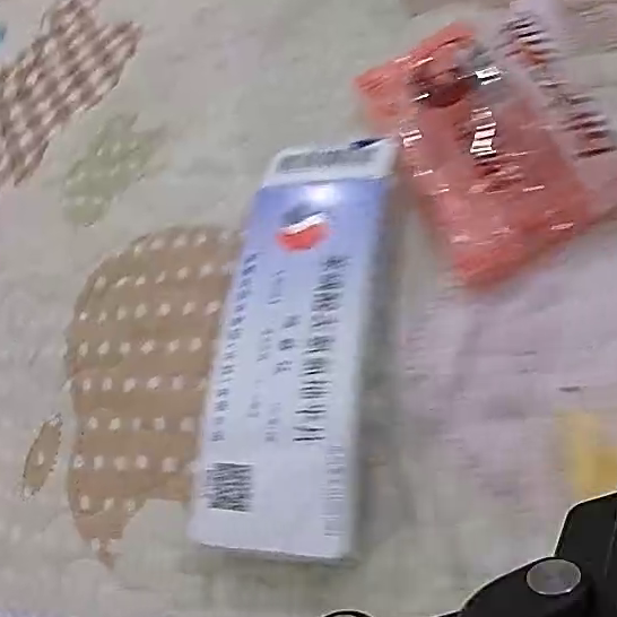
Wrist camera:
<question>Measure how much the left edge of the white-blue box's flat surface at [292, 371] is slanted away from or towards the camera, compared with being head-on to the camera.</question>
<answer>Away from the camera by 24°</answer>
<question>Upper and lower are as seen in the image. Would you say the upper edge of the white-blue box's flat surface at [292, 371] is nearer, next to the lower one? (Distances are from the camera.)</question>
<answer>No</answer>
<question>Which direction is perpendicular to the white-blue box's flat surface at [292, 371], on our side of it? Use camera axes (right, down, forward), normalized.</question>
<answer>x=-0.35, y=-0.46, z=-0.82</answer>
